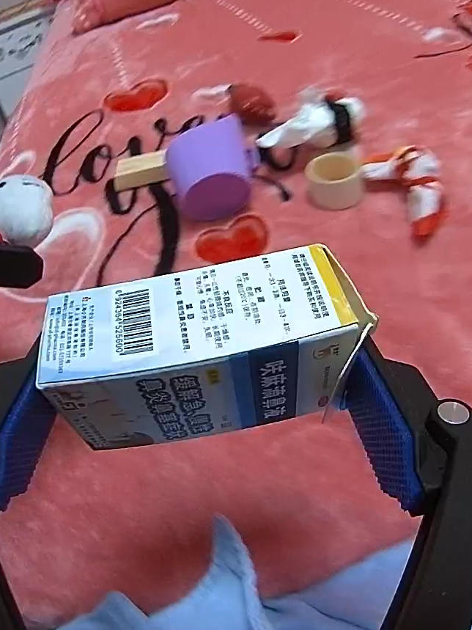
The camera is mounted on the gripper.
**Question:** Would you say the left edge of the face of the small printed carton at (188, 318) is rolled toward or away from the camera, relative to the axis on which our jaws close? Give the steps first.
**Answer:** Normal (right, down, forward): x=-0.08, y=-0.55, z=-0.83
Line between the fingertips: x=1.00, y=-0.01, z=0.08
Result: Away from the camera.

